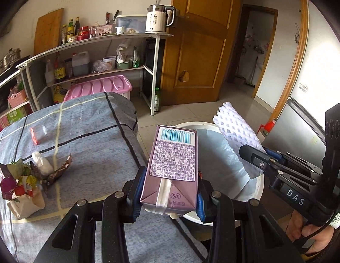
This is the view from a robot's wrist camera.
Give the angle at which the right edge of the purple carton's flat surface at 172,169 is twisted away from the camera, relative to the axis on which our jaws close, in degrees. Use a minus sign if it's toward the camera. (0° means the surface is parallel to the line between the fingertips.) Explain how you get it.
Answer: Normal (right, down, forward): [0.12, -0.63, -0.77]
Line between the fingertips: [1.00, 0.01, 0.02]
Result: 6
